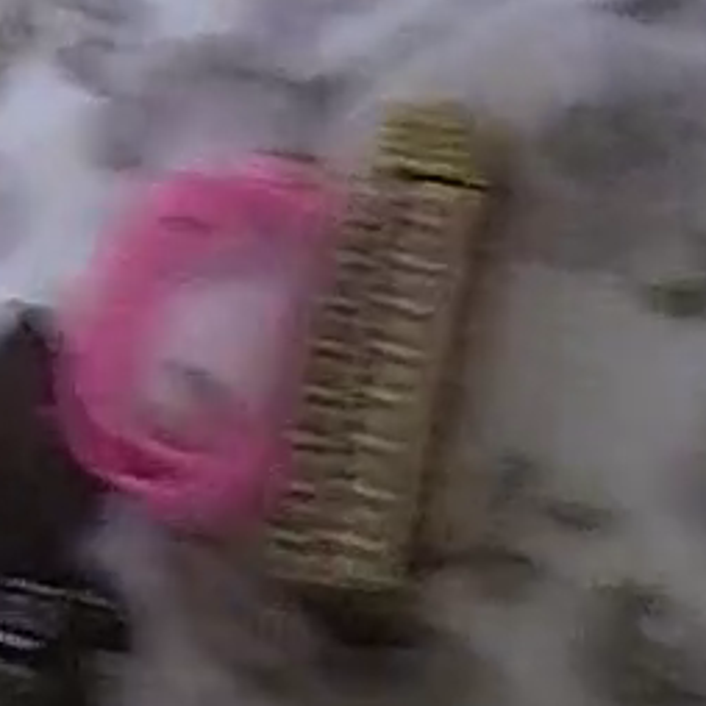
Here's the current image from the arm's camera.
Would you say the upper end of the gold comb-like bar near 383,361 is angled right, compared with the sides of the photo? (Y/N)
Y
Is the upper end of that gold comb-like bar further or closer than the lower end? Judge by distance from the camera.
further
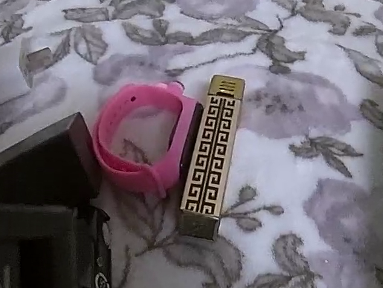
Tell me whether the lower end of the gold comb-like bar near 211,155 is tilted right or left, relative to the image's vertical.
left
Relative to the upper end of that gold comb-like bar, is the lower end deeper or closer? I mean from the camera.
closer
